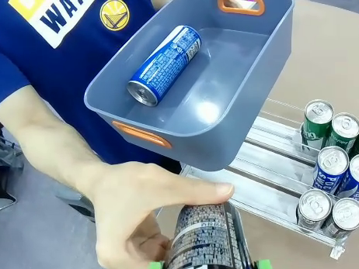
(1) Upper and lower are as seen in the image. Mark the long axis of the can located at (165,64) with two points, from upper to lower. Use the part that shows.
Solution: (195,30) and (137,100)
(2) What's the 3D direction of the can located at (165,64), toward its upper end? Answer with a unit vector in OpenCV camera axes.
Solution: (0.51, -0.79, 0.33)
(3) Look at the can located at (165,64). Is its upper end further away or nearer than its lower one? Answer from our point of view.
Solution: further away
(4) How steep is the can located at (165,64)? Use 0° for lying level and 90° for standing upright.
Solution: 2 degrees
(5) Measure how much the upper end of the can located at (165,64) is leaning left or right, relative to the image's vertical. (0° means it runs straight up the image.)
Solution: right by 39 degrees
